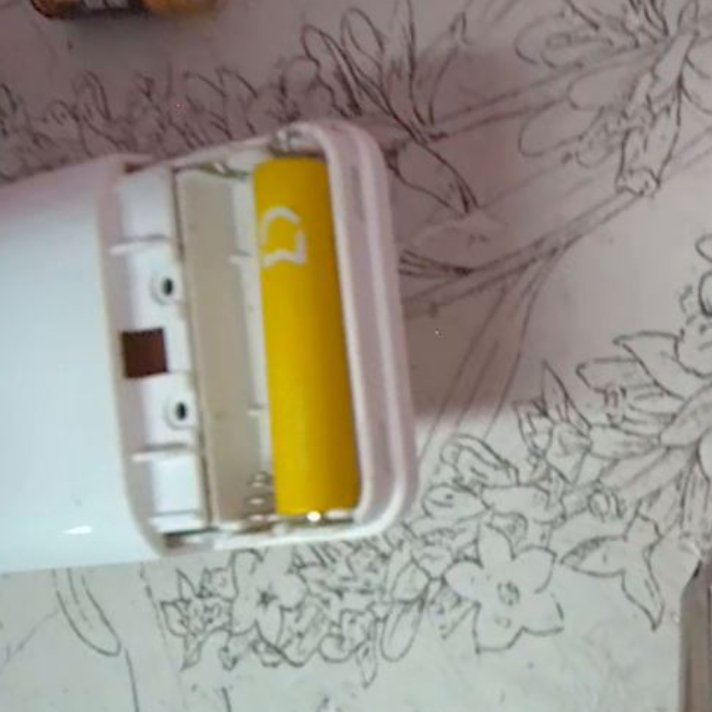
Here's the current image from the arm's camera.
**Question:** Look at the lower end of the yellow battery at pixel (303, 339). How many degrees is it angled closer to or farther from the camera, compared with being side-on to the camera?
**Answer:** 6 deg closer

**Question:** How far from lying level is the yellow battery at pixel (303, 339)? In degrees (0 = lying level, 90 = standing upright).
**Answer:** 6 deg

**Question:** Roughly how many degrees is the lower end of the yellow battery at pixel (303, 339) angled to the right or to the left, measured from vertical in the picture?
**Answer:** 5 deg right

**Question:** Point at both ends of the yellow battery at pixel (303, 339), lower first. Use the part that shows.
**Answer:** (319, 516) and (286, 158)

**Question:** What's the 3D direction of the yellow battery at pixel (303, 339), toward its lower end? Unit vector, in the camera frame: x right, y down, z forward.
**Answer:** x=0.09, y=0.99, z=-0.08

